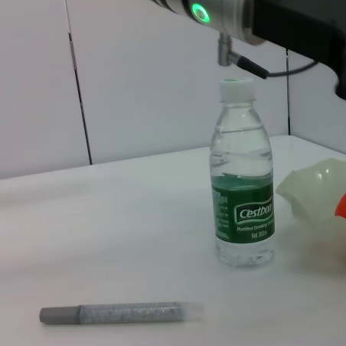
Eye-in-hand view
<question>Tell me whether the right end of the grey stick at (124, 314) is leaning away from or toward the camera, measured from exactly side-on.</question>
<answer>toward the camera</answer>
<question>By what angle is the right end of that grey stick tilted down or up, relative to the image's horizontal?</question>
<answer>2° up</answer>
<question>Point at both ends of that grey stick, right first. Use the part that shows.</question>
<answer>(202, 311) and (39, 317)</answer>
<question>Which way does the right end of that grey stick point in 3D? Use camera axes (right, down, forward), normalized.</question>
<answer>(0.99, -0.03, -0.16)</answer>
